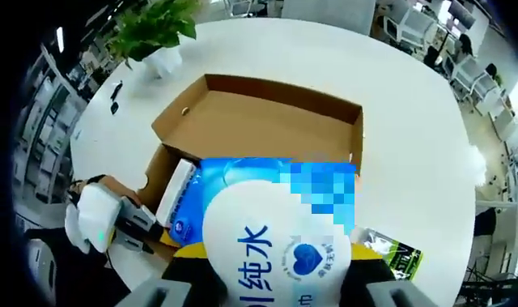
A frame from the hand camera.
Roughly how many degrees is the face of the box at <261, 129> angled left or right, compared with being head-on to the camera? 6° left
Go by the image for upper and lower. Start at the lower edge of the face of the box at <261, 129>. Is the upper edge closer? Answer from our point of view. no
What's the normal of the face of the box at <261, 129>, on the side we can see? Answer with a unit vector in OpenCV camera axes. (-0.08, -0.57, -0.82)
